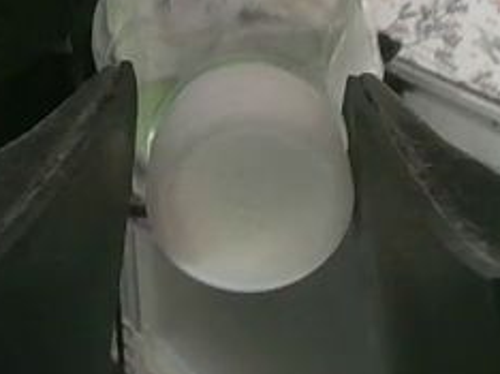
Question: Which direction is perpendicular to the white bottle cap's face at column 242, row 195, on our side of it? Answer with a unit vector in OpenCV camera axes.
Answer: x=-0.03, y=0.41, z=-0.91

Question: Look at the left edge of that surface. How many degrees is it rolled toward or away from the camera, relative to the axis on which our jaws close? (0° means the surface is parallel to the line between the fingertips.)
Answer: 2 degrees away from the camera

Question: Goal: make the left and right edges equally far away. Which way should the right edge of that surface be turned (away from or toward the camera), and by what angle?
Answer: Turn it 3 degrees away from the camera

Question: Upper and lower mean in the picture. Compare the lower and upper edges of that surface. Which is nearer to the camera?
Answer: The upper edge

